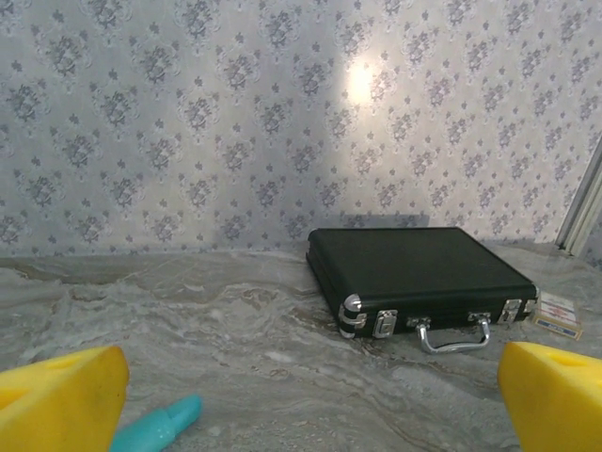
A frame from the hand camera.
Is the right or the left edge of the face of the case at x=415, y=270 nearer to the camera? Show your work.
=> Normal (right, down, forward): x=0.10, y=-0.89, z=-0.43
Result: the left edge
